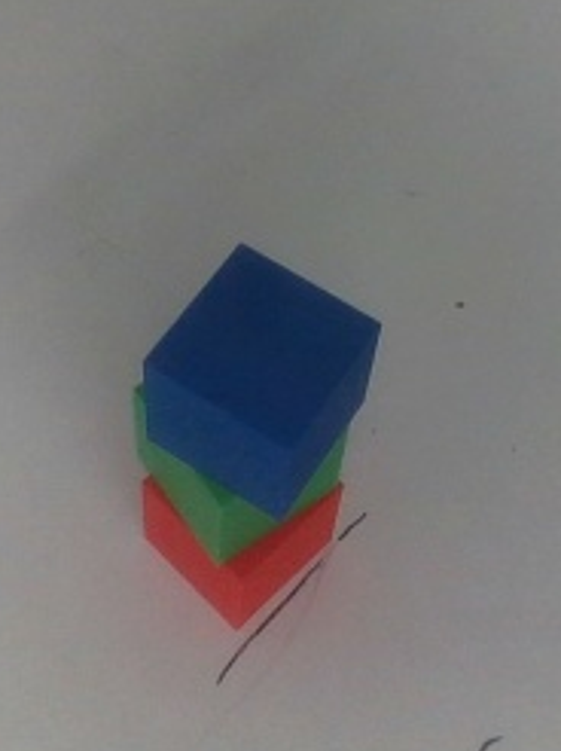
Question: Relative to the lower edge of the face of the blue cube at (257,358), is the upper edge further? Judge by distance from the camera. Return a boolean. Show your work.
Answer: Normal (right, down, forward): (0.00, -0.42, -0.91)
Result: true

